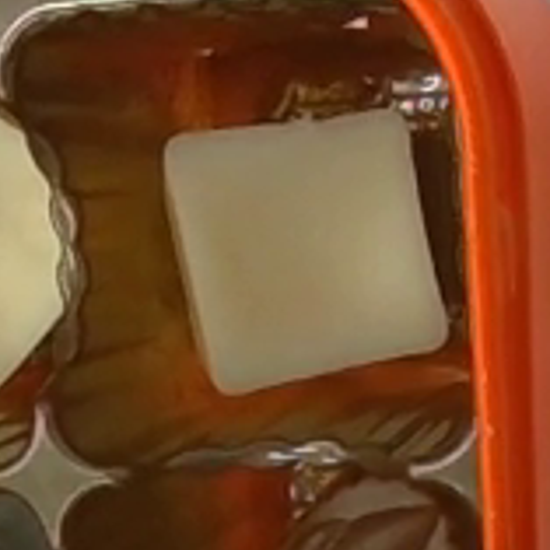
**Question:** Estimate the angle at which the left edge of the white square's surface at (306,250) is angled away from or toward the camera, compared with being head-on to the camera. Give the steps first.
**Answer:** Normal (right, down, forward): [-0.02, 0.02, -1.00]
Result: 0 degrees

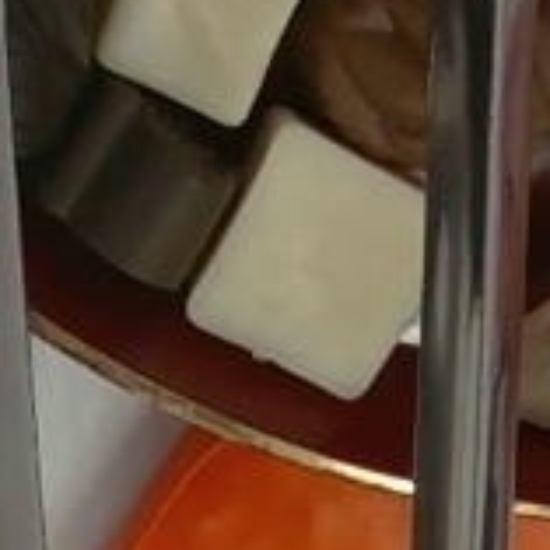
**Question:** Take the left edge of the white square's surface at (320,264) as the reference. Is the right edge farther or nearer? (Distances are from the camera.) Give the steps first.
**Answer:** Normal (right, down, forward): [0.17, 0.39, -0.91]
Result: farther

